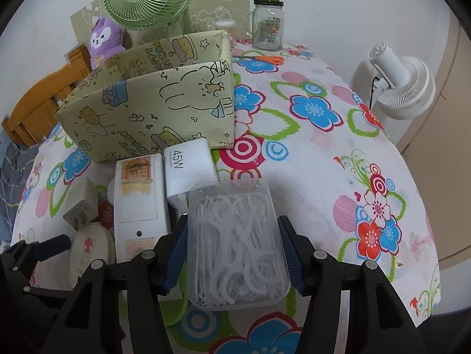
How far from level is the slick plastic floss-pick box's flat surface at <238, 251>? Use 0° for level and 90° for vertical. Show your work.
Normal (right, down, forward): [-0.01, -0.62, -0.79]
Up: [-0.05, -0.53, -0.85]
Result: 6°

